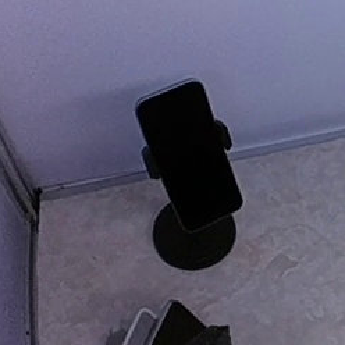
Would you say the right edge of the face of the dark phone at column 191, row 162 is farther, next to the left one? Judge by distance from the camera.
Yes
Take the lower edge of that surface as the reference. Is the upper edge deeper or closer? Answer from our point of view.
Closer
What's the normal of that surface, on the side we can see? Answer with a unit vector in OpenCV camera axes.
x=0.19, y=0.36, z=-0.91
